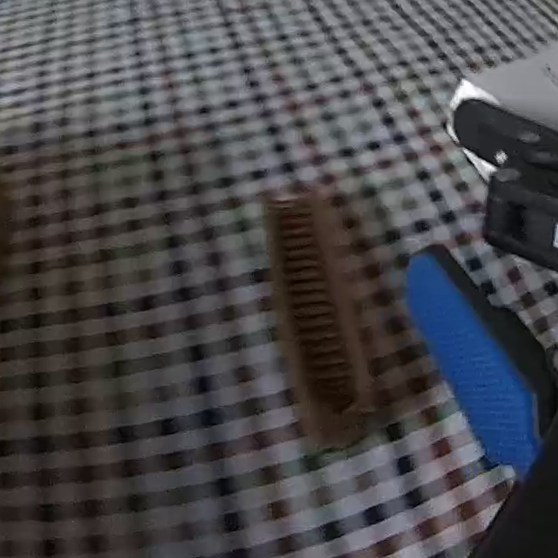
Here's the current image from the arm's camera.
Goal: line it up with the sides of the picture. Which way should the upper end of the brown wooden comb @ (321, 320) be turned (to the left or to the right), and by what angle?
turn it 11 degrees right
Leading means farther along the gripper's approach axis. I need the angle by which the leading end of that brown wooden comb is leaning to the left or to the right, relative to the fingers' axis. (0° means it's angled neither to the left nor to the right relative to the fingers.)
3 degrees left
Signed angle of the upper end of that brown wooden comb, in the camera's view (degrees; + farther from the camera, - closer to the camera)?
21
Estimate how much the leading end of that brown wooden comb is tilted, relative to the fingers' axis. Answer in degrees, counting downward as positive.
-29
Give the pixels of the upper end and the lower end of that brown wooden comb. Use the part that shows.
(294, 190) and (344, 449)
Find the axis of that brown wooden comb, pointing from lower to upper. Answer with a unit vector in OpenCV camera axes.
[-0.16, -0.89, 0.42]
